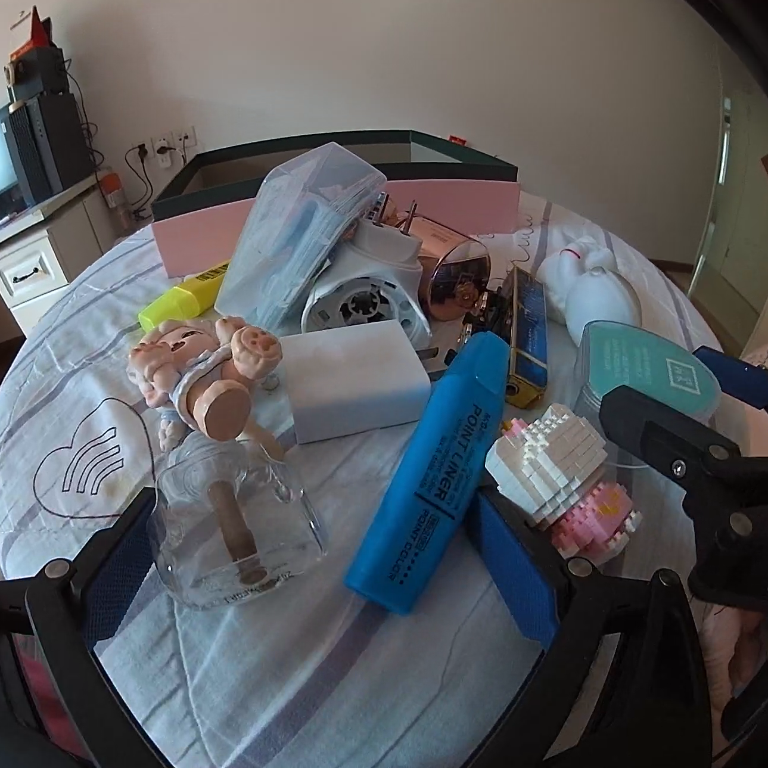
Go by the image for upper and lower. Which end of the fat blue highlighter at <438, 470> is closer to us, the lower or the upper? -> lower
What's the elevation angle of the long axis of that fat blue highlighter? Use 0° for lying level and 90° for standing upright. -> 9°
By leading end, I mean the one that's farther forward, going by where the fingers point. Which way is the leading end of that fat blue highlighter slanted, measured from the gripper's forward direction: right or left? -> right
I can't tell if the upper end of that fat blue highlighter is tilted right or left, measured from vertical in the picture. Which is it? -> right
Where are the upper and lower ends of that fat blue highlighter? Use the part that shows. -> <492, 333> and <369, 601>
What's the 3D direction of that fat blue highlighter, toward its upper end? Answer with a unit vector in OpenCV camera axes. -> (0.43, -0.73, 0.53)
